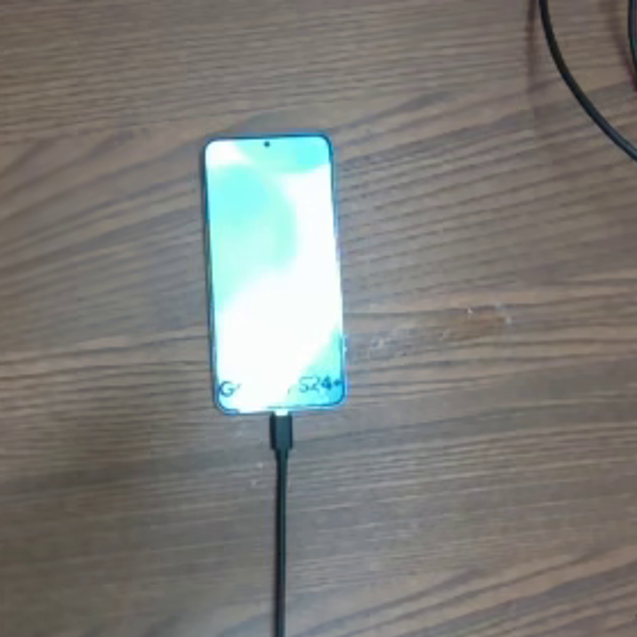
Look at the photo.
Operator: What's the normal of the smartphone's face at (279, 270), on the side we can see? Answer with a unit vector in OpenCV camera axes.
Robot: (0.15, -0.10, -0.98)
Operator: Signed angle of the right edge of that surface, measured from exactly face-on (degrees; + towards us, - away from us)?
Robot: -6
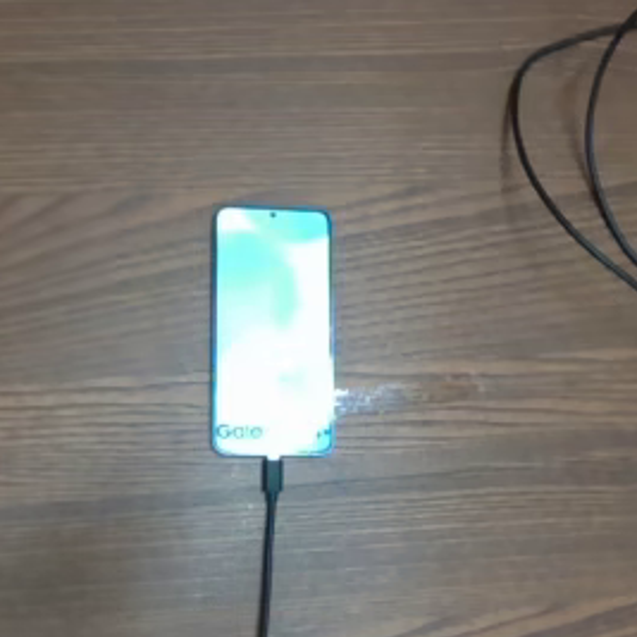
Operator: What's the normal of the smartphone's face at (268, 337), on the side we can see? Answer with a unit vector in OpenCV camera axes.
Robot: (0.18, -0.24, -0.95)
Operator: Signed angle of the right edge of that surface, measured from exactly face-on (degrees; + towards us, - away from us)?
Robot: -7
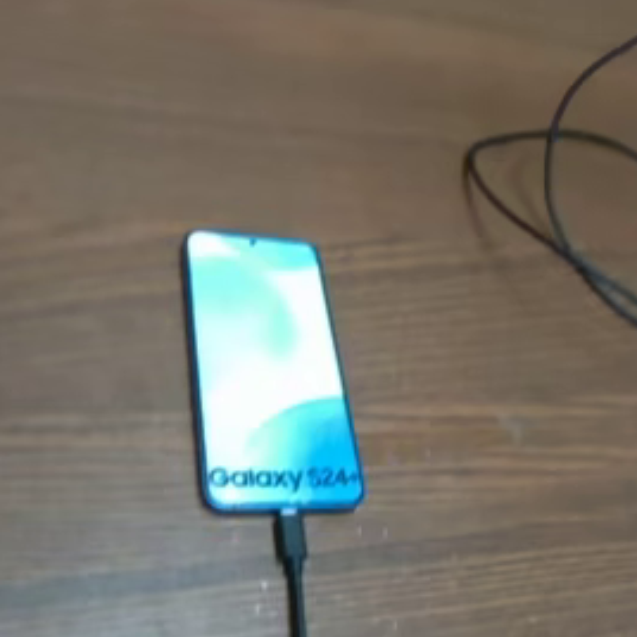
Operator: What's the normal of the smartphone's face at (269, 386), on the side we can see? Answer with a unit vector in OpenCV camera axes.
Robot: (0.32, -0.59, -0.74)
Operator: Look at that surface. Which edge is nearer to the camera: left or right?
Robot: Left.
